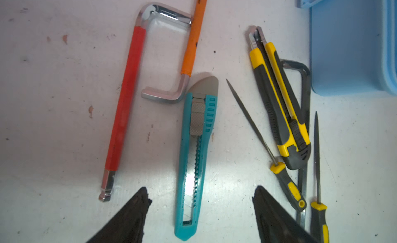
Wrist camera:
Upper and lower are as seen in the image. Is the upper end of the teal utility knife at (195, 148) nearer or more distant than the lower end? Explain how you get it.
Ends: upper (205, 74); lower (182, 240)
Axis, lower to upper (right, down, forward): x=0.15, y=-0.99, z=-0.07
Result: Nearer.

